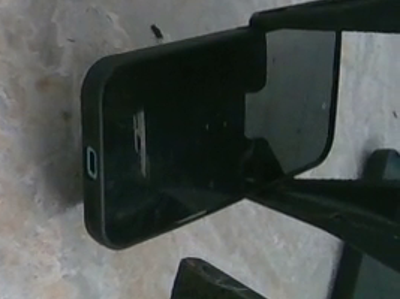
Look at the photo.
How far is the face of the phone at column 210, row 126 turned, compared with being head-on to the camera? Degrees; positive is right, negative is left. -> 53
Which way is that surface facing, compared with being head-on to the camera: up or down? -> down
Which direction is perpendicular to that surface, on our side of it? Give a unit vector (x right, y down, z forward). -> (0.77, 0.21, -0.60)
